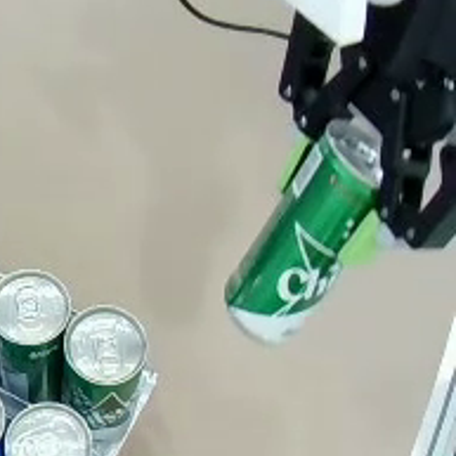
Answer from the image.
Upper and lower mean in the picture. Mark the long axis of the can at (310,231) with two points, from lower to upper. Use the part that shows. (250,335) and (365,126)
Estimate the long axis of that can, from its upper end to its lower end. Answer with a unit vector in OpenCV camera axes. (-0.40, 0.74, 0.54)
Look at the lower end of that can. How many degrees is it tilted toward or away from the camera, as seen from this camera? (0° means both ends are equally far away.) 30° away
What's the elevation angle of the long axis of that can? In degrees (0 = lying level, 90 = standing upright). 64°
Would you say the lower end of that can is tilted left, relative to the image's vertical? Yep
